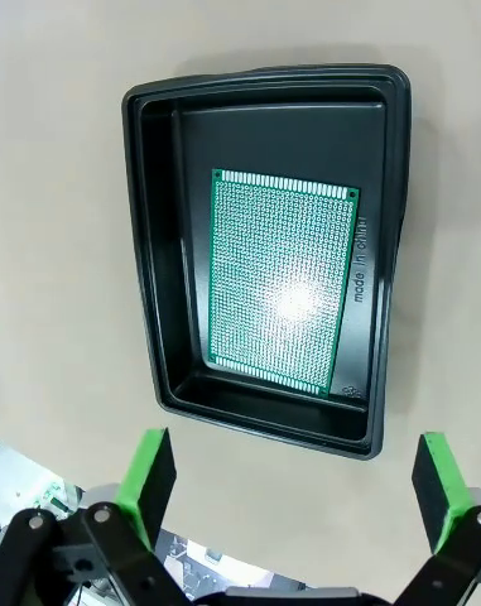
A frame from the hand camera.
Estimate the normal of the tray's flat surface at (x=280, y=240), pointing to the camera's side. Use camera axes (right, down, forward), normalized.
[-0.44, 0.36, -0.82]

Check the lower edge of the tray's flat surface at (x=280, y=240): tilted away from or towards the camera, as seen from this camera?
away from the camera

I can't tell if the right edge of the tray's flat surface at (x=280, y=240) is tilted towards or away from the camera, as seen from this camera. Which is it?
towards the camera

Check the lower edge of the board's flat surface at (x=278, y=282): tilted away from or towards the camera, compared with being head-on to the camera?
away from the camera

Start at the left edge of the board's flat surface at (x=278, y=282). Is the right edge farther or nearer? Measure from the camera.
nearer

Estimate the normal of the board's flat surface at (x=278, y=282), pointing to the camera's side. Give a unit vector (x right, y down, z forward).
[-0.44, 0.37, -0.82]

